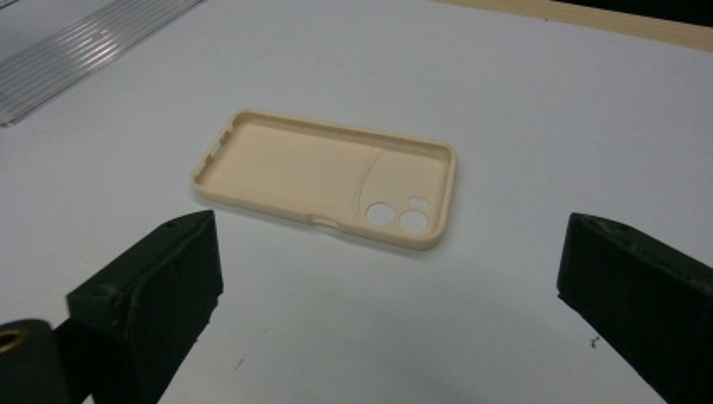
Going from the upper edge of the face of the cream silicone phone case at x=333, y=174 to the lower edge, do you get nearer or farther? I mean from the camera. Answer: Nearer
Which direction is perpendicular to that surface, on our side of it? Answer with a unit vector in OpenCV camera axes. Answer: [-0.05, -0.58, -0.81]
